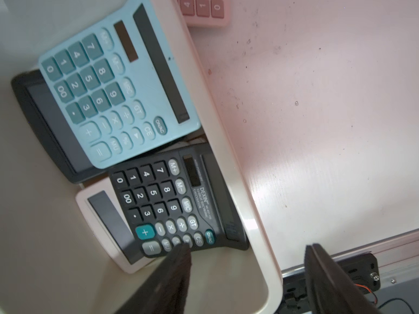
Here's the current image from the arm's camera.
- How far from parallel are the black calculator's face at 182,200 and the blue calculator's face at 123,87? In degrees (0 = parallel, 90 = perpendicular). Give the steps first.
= Normal (right, down, forward): (-0.33, 0.28, -0.90)
Other normal: (-0.31, 0.27, -0.91)
Result: 1°
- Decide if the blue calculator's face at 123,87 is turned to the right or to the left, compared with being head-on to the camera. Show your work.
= Normal (right, down, forward): (-0.31, 0.27, -0.91)
Result: Left
